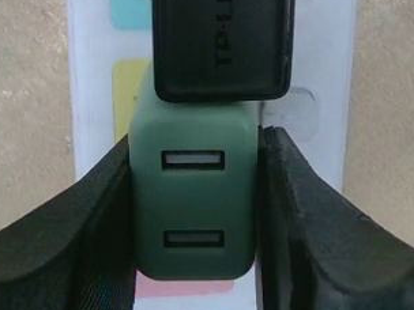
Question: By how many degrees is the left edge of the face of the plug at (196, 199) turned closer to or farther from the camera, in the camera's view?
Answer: 0°

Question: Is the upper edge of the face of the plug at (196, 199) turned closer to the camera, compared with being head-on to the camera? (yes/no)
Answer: Yes

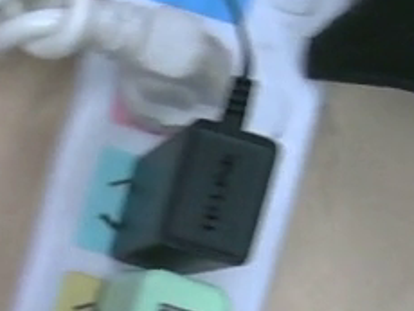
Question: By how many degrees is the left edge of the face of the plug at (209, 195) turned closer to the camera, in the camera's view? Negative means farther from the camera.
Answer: 22

